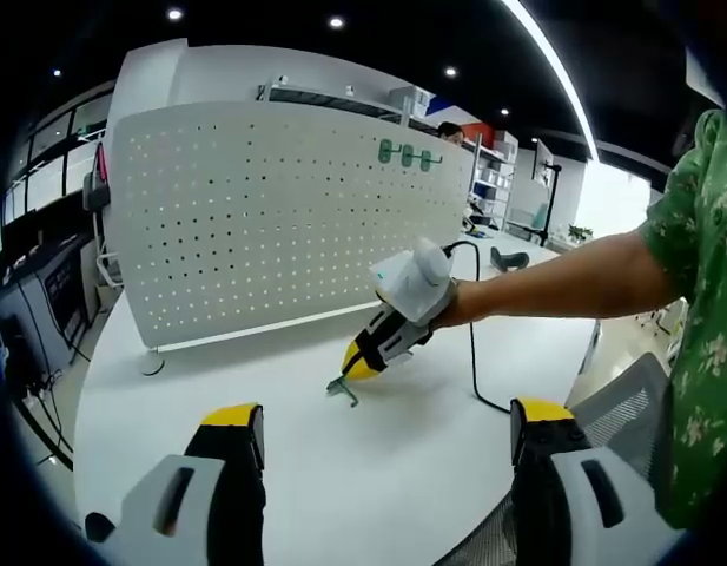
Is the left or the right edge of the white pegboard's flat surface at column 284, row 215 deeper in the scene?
Right
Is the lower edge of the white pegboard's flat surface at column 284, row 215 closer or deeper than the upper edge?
Deeper
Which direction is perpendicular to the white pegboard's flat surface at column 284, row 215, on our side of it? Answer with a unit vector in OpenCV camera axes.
x=0.53, y=0.40, z=-0.75
